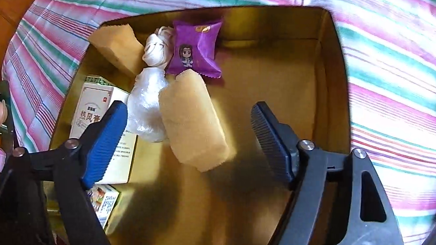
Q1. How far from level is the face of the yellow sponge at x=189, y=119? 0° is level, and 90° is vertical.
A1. 5°

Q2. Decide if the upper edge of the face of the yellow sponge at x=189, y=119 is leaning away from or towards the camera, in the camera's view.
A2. away

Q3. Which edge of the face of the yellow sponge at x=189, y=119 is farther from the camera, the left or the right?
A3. left

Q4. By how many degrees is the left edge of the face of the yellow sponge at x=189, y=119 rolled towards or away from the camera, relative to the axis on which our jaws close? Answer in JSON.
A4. {"direction": "away", "degrees": 25}

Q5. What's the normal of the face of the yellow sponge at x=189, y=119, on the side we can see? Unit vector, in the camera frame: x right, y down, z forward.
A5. x=-0.29, y=-0.15, z=-0.95

